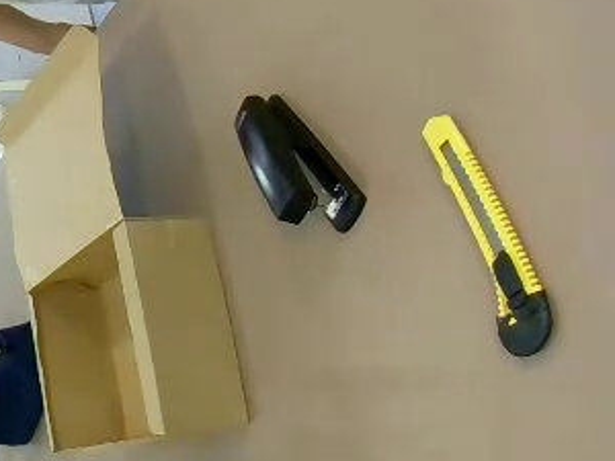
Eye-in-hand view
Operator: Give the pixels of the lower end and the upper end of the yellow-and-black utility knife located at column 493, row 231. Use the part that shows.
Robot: column 540, row 350 and column 437, row 116
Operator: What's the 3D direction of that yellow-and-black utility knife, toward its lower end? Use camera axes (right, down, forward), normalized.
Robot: [0.34, 0.86, -0.37]
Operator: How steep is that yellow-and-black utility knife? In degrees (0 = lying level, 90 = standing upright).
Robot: 2°
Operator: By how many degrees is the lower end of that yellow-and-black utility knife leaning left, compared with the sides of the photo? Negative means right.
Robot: -24
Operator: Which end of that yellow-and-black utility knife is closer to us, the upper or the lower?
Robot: lower
